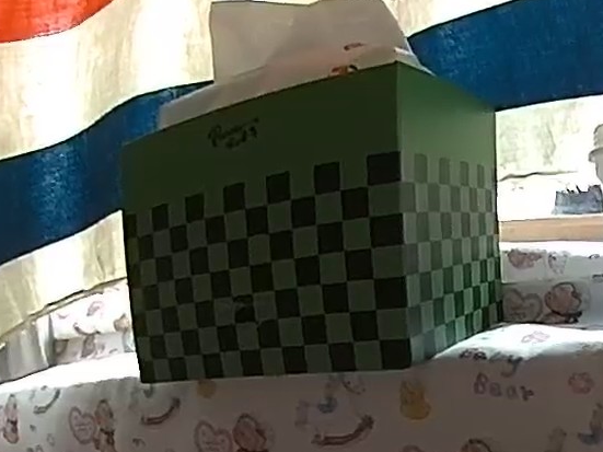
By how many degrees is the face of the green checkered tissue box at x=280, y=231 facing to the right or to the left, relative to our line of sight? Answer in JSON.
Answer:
{"direction": "left", "degrees": 36}
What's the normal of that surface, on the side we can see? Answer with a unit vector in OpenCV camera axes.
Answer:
[-0.56, 0.04, -0.83]
